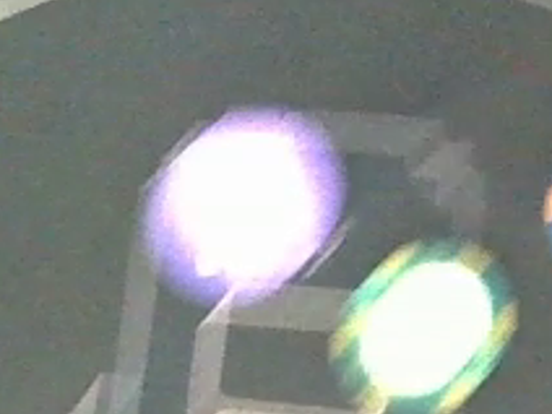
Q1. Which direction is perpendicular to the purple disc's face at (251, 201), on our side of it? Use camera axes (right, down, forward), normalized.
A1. [-0.21, -0.34, -0.92]

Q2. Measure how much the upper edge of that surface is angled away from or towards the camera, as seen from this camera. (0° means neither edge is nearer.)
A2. Away from the camera by 21 degrees.

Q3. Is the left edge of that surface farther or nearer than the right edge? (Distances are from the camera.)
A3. Farther.

